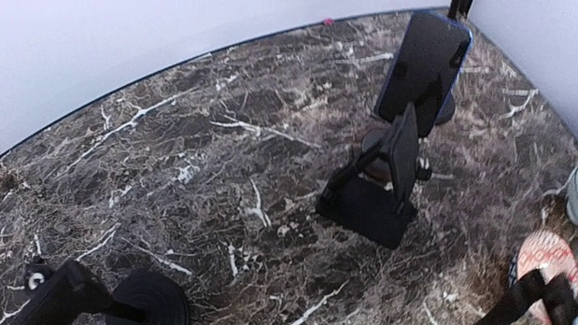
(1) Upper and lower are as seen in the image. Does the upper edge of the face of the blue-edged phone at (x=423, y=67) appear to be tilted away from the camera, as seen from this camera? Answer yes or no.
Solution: No
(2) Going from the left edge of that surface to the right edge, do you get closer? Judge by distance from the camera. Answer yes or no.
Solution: Yes
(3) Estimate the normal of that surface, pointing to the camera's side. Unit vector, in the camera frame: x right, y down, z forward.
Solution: (-0.54, 0.42, -0.73)
